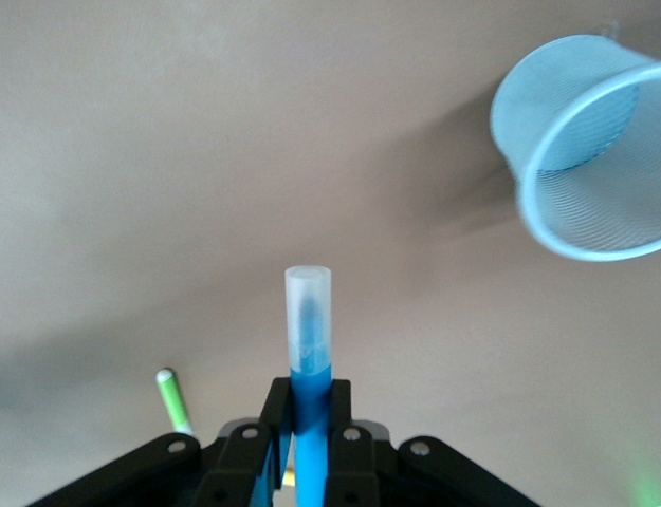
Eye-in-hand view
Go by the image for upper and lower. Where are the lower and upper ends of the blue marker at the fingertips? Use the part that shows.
(x=311, y=506) and (x=310, y=266)
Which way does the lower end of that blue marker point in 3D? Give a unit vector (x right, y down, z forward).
[-0.01, 0.97, 0.25]
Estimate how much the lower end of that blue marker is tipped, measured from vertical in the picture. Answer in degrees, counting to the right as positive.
0
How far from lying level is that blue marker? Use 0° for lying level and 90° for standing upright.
20 degrees
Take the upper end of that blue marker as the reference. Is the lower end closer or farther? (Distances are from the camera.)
Farther
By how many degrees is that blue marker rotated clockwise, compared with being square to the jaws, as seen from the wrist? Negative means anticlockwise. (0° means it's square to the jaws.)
2
